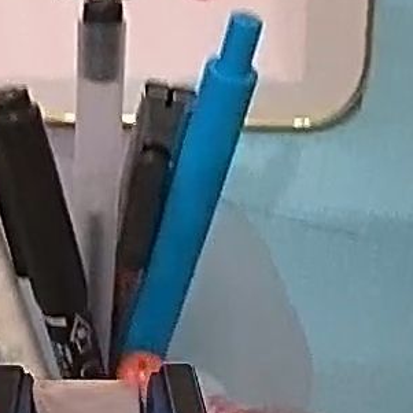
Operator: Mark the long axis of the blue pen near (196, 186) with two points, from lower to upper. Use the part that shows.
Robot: (141, 358) and (248, 13)
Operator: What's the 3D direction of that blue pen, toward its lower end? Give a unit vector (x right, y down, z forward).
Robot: (-0.27, 0.81, 0.52)
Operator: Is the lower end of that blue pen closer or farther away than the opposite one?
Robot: farther away
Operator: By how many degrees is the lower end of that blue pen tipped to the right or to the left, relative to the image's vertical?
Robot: 17° to the left
